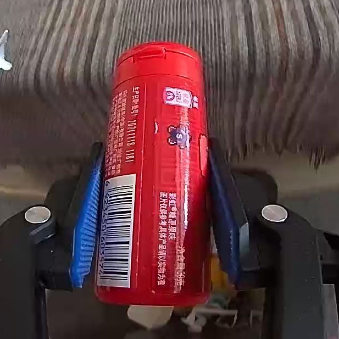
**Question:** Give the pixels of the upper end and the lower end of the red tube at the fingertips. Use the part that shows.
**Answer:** x=157, y=42 and x=152, y=306

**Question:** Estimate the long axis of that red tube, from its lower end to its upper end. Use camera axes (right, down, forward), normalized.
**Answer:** (0.00, -0.96, 0.29)

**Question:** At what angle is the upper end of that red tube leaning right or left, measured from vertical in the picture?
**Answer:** Right by 1°.

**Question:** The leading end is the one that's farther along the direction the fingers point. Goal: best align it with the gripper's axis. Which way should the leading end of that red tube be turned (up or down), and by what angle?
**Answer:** Turn it down by 42°.

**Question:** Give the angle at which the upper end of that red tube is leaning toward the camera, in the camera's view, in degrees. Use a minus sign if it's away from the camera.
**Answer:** -18

